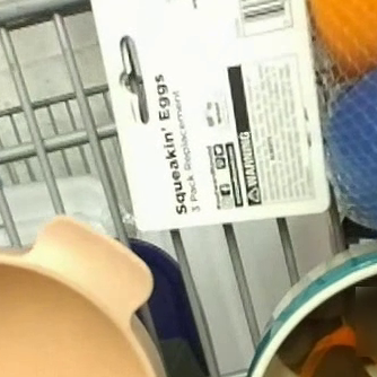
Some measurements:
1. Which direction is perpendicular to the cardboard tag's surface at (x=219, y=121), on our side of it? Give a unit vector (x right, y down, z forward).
(-0.46, 0.11, -0.88)
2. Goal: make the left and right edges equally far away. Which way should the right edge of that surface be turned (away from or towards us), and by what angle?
turn it 25 degrees away from us
